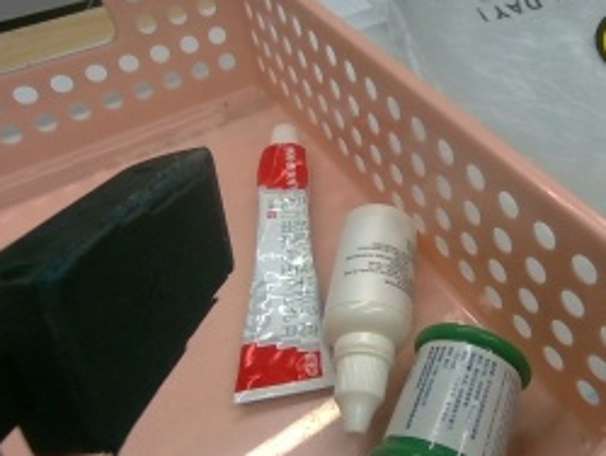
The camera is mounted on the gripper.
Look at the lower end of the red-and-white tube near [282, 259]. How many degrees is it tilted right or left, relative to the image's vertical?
0°
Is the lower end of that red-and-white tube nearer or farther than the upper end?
nearer
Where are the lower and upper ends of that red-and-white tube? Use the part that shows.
[283, 398] and [282, 126]
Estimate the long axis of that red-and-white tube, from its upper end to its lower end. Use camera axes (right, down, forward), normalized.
x=0.03, y=0.81, z=-0.58
